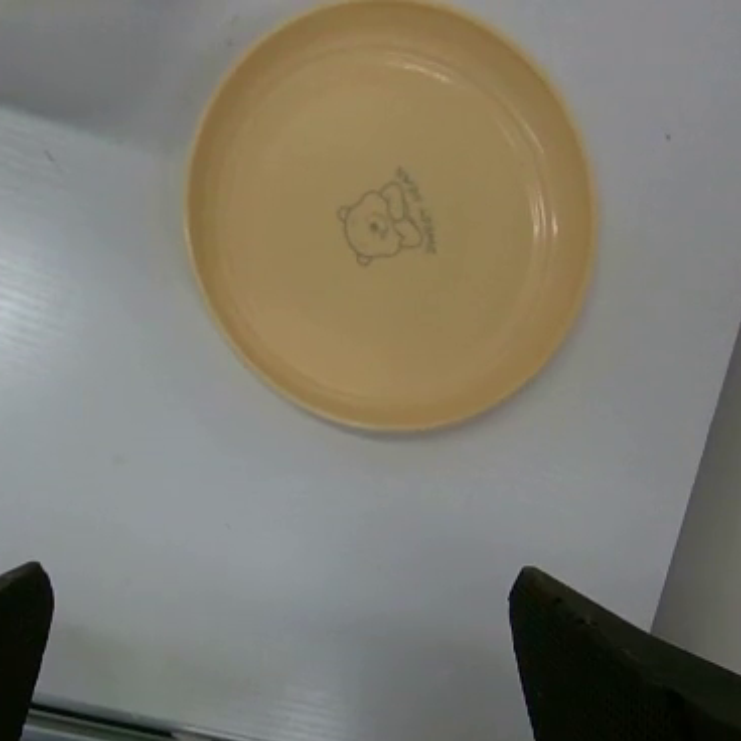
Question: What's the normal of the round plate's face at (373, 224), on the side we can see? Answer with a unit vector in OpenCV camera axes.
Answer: [0.26, -0.03, -0.97]

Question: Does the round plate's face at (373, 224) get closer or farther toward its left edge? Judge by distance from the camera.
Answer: Closer.

